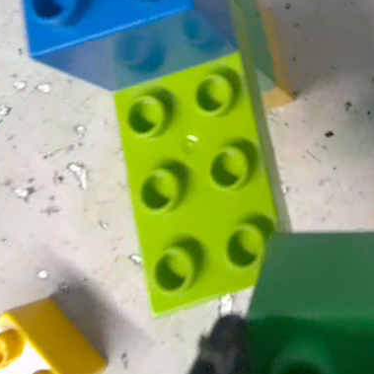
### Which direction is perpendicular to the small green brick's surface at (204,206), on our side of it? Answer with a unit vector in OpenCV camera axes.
(-0.24, 0.03, -0.97)

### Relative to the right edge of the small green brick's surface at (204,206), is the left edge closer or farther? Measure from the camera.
farther

